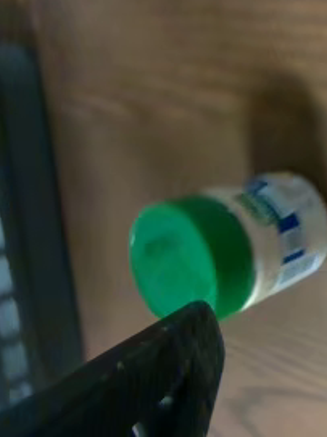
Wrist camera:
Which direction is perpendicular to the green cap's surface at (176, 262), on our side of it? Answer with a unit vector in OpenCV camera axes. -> [-0.81, 0.24, -0.53]
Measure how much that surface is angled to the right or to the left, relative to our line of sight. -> left by 56 degrees
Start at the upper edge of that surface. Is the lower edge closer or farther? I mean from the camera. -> farther
